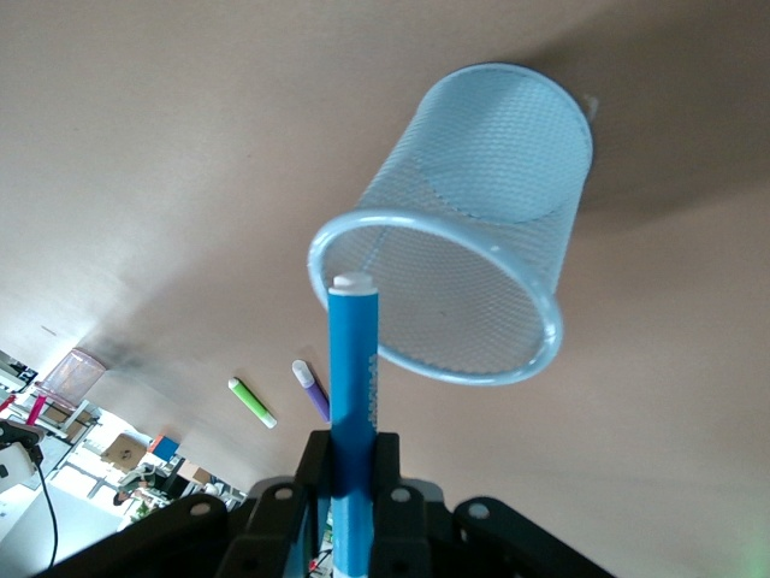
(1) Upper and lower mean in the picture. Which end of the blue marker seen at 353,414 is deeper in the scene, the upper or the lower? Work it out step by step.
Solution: Ends: upper 355,273; lower 351,577
Axis, lower to upper (right, down, forward): (0.03, -0.98, -0.18)
Result: lower
